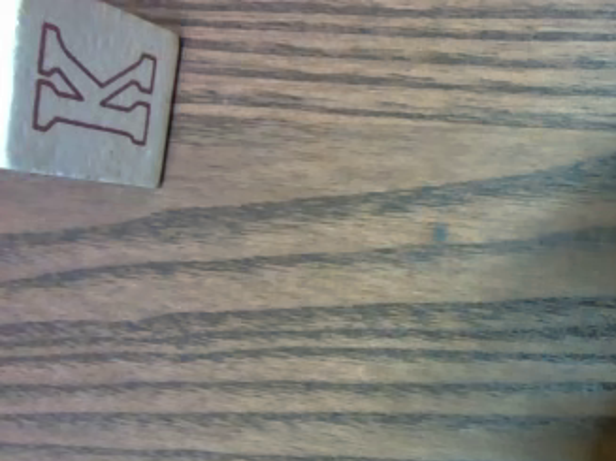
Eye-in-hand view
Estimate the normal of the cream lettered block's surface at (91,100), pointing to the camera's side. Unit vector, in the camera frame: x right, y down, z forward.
[0.80, 0.22, -0.56]
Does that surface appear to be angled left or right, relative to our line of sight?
right
